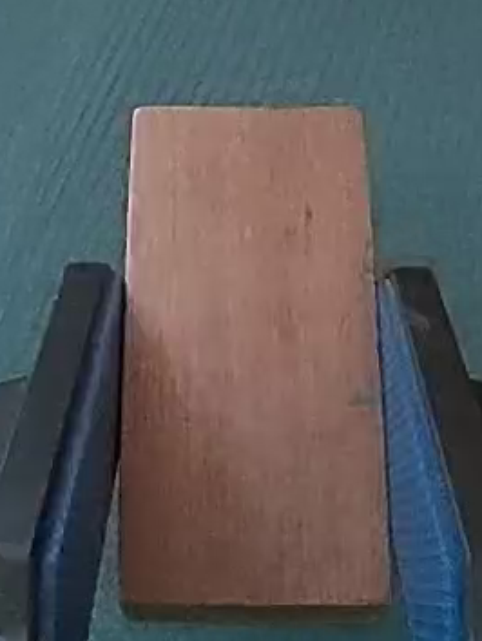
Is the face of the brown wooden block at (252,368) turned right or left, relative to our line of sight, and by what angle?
Left by 3 deg.
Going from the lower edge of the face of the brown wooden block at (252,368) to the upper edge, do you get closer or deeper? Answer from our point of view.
Deeper.
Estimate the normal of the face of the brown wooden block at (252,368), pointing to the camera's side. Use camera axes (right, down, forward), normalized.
(-0.06, -0.34, -0.94)
